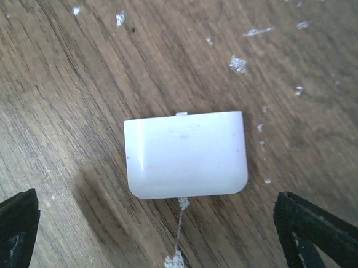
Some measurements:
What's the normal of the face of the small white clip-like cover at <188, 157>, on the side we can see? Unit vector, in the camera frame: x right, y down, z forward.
[-0.01, 0.06, -1.00]
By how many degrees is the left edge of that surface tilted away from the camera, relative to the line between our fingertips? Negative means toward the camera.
4
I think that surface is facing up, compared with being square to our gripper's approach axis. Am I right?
yes
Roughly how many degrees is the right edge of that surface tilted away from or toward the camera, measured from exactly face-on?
away by 2 degrees
